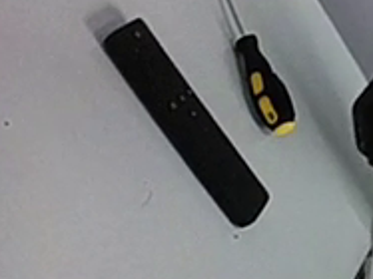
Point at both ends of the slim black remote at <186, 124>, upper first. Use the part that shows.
<118, 29> and <257, 218>

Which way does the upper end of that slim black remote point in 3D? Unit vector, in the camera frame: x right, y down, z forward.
(-0.60, -0.79, -0.12)

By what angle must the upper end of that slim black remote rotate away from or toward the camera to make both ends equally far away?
Turn it 6° away from the camera

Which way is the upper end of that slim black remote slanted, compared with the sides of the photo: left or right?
Left

